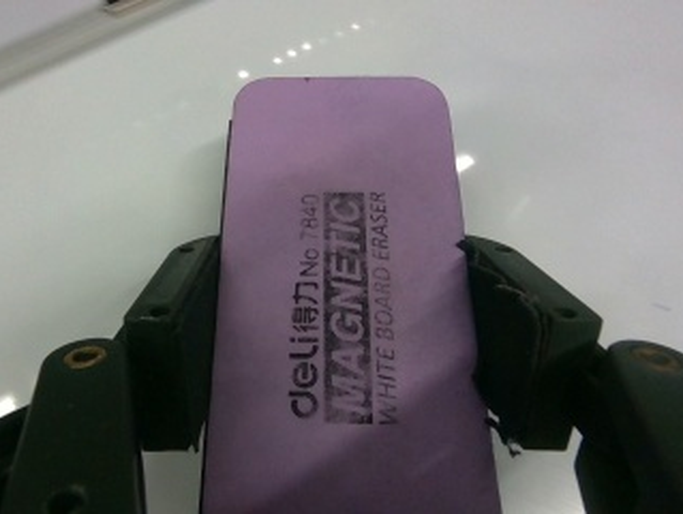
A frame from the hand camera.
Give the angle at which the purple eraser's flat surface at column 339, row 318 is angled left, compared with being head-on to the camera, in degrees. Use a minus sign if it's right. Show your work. Normal (right, down, forward): x=0.06, y=-0.36, z=-0.93
Result: -4
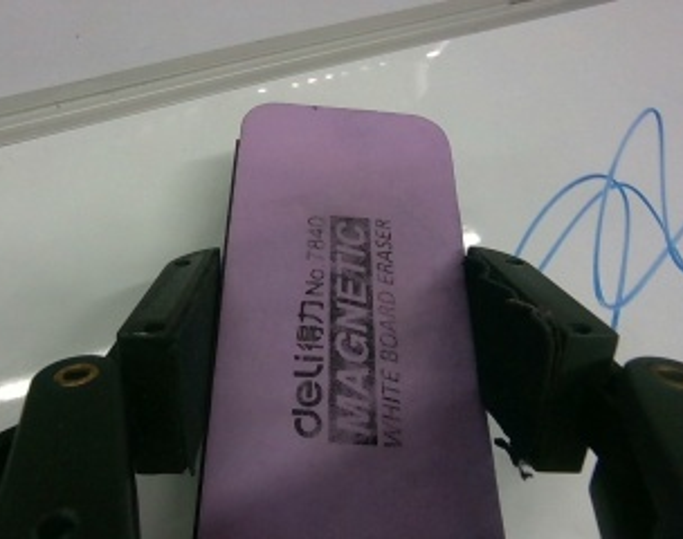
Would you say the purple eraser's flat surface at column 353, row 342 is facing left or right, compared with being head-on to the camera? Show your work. Normal (right, down, forward): x=0.14, y=-0.44, z=-0.89
Result: Right
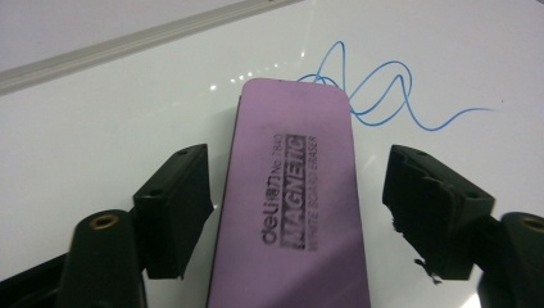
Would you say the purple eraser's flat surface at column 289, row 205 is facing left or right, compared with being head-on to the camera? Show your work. Normal (right, down, forward): x=0.08, y=-0.53, z=-0.84
Result: Right
